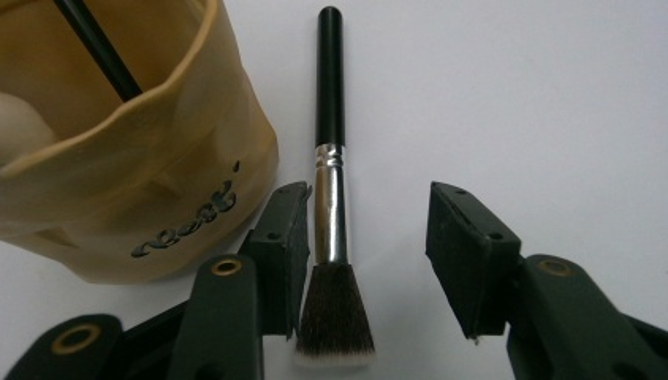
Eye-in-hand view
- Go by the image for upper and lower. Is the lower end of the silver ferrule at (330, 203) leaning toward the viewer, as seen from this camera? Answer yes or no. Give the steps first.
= Ends: lower (332, 263); upper (329, 144)
Axis, upper to lower (right, down, forward): (0.03, 0.94, -0.35)
Result: Yes
